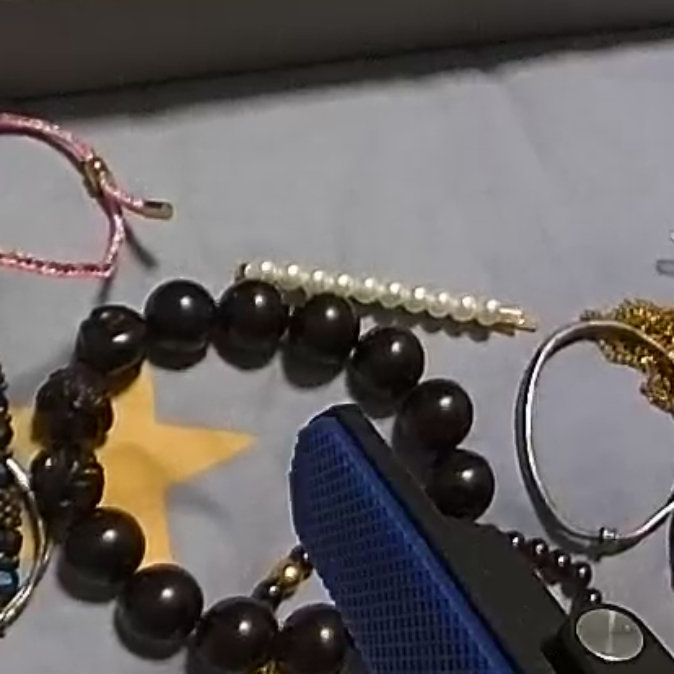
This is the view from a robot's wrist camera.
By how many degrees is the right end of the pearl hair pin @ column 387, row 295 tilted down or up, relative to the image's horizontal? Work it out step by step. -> Ends: right column 534, row 322; left column 238, row 267
Result: down by 11 degrees
